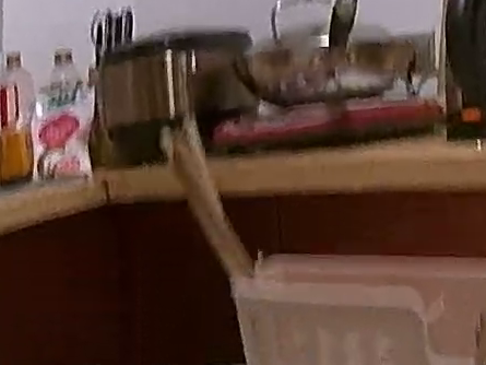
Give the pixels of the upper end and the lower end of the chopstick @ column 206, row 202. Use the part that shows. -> column 172, row 124 and column 243, row 280
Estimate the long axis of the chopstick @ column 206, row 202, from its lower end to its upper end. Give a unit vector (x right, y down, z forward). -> (-0.42, -0.90, -0.09)
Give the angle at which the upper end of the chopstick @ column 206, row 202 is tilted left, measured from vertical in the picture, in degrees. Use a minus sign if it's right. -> 24
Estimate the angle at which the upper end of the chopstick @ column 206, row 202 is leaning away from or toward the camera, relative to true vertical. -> away by 1°
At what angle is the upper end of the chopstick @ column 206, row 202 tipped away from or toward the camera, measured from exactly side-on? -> toward by 5°
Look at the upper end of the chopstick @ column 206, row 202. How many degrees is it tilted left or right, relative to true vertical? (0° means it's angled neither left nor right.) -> left by 18°
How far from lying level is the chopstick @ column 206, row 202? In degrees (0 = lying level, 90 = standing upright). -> 72°
